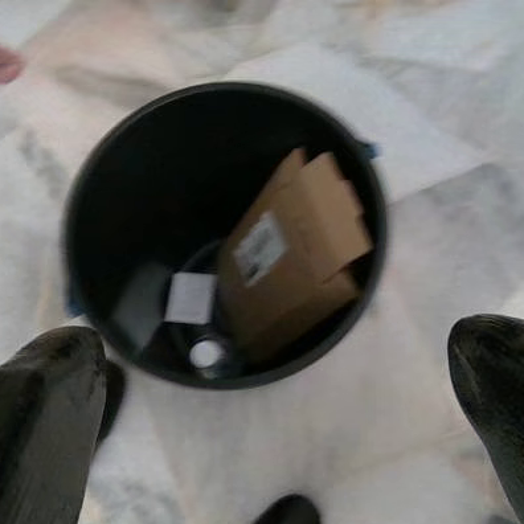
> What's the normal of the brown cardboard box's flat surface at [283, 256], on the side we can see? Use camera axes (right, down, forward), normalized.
[-0.86, 0.12, -0.49]
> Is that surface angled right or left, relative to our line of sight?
Left.
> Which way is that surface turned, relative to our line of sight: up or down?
Down.
